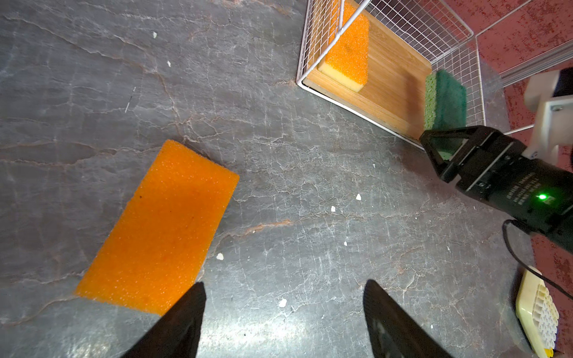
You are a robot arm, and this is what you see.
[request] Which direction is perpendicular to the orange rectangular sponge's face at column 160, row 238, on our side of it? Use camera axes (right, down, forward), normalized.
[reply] (0.46, -0.18, -0.87)
